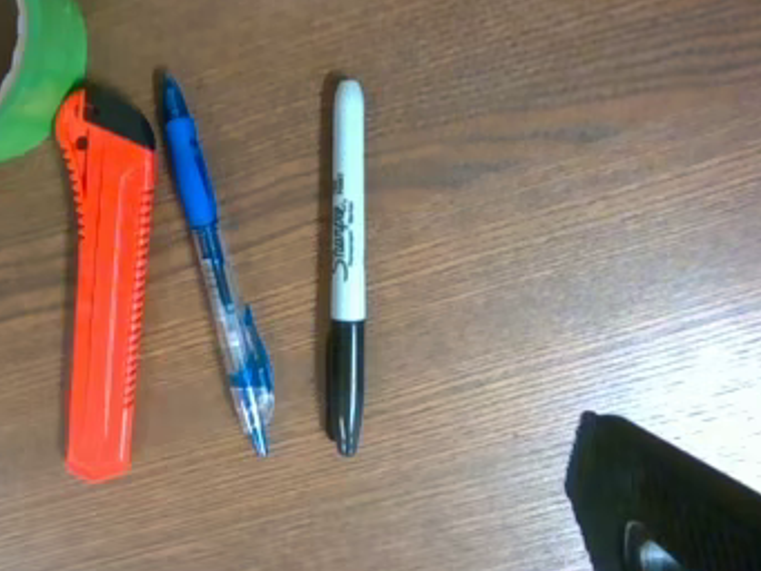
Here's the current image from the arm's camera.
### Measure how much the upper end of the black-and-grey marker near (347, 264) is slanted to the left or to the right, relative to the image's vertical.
1 degree to the right.

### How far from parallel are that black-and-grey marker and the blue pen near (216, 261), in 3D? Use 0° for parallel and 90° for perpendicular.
16 degrees.

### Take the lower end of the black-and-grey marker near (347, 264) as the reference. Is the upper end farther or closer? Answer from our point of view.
Closer.

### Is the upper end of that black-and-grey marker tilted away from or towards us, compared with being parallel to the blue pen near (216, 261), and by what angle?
3 degrees away from us.

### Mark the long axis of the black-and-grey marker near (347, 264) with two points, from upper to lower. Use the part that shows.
(350, 81) and (343, 455)

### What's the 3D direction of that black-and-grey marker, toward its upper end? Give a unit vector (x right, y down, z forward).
(0.03, -0.99, -0.16)

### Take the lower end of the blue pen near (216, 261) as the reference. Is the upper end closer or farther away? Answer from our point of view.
Closer.

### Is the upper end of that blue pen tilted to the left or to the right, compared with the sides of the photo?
To the left.

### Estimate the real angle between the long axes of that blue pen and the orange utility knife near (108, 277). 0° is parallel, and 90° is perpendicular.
19 degrees.

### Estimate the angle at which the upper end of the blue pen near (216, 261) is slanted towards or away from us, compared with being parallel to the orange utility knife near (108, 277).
3 degrees away from us.

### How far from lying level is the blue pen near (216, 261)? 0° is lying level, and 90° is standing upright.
3 degrees.

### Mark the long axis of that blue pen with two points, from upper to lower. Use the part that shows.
(163, 77) and (271, 454)

